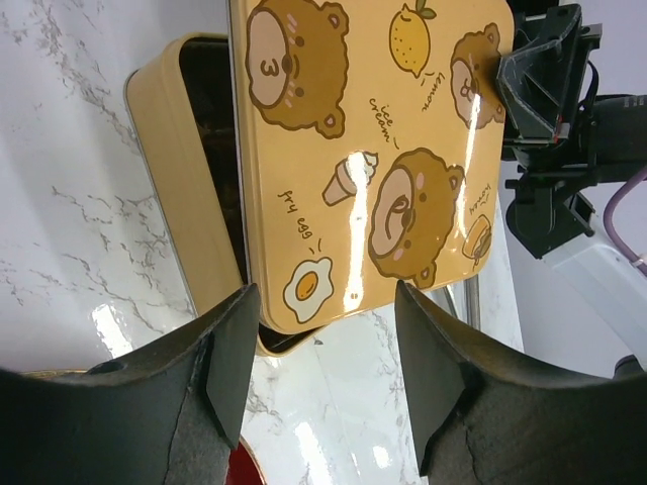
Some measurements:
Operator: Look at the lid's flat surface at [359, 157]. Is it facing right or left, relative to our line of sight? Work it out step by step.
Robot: Normal (right, down, forward): (0.51, 0.22, -0.83)
Result: Right
